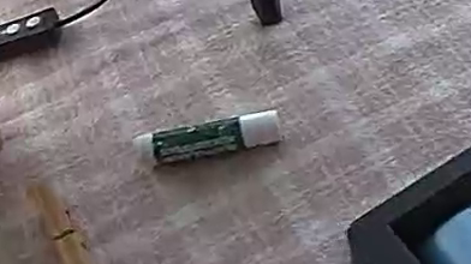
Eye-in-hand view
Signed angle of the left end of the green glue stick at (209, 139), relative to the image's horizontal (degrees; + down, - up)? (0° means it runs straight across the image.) 11
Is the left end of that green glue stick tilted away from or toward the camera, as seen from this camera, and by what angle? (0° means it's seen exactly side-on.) 5 degrees away from the camera
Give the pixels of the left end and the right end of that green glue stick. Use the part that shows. (139, 152) and (279, 126)
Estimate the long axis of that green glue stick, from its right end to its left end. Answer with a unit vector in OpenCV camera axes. (-0.98, 0.18, 0.06)
